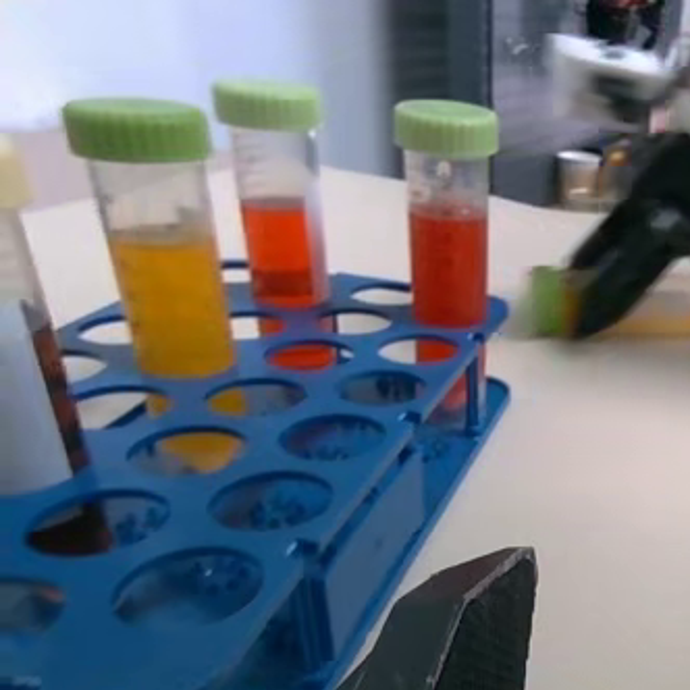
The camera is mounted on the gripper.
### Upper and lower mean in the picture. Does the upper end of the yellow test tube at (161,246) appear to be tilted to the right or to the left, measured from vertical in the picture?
left

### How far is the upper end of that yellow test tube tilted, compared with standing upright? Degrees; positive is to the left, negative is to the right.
1

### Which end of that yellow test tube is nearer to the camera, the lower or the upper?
upper

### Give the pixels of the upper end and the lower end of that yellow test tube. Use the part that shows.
(129,98) and (188,379)

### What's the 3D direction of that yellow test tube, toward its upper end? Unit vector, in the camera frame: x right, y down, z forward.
x=-0.06, y=-0.92, z=-0.38

